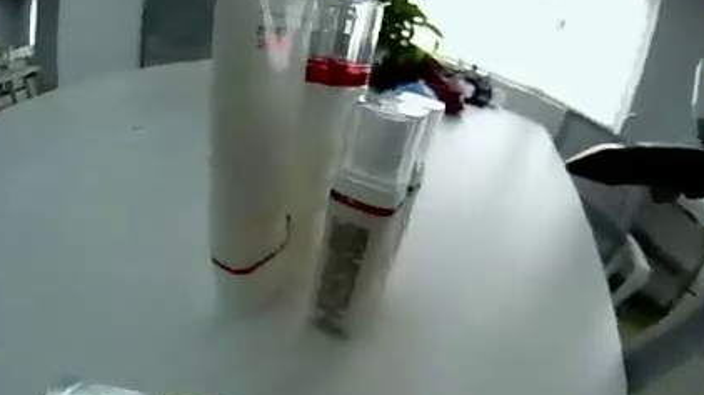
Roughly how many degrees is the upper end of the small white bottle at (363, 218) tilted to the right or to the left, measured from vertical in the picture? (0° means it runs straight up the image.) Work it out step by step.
Ends: upper (389, 104); lower (337, 332)
Result: Right by 13 deg.
